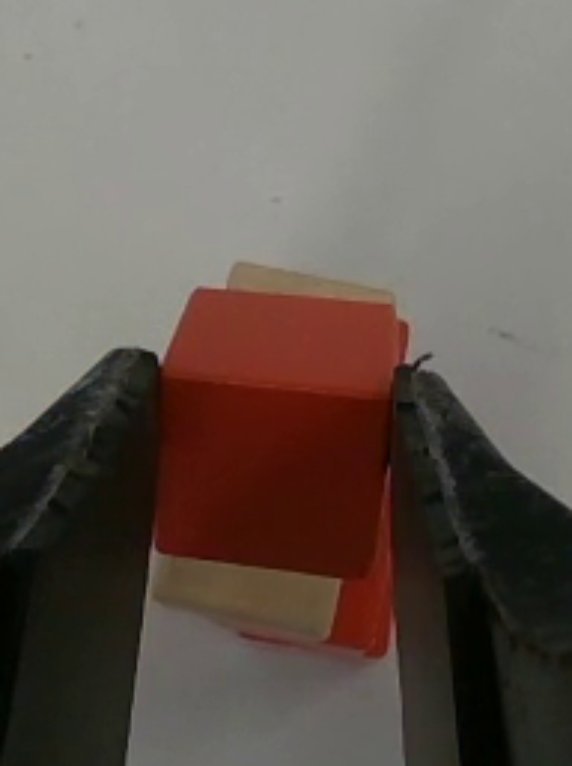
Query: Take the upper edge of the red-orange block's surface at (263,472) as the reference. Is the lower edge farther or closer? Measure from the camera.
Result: farther
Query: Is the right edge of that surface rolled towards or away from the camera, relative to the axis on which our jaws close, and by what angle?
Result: towards by 4 degrees
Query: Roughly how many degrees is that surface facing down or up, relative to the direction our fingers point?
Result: up by 26 degrees
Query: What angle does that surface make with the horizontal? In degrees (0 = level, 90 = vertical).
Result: 46 degrees
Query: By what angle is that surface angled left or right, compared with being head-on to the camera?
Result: left by 8 degrees
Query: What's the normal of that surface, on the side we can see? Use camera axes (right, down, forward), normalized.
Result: (-0.10, 0.51, -0.86)
